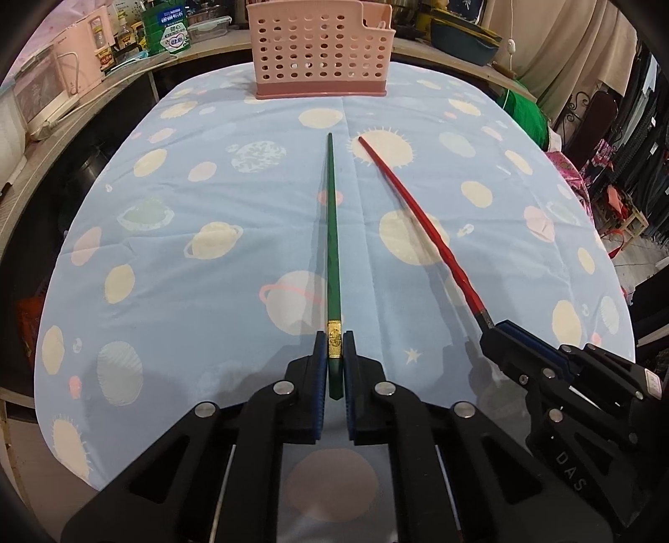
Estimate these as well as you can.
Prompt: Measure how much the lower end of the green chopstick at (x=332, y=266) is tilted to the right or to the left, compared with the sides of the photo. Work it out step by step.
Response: Ends: lower (x=336, y=399); upper (x=329, y=133)
Result: To the right by 1 degree

